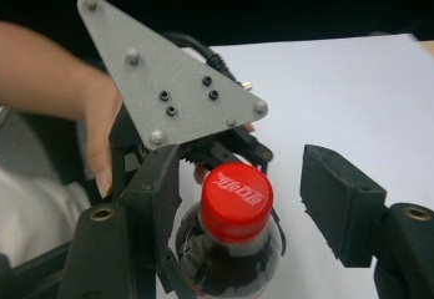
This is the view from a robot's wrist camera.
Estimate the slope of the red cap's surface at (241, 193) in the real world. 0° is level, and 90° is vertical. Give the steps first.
Normal (right, down, forward): [0.03, -0.60, -0.80]
Up: [0.00, -0.61, -0.79]
Result: 2°
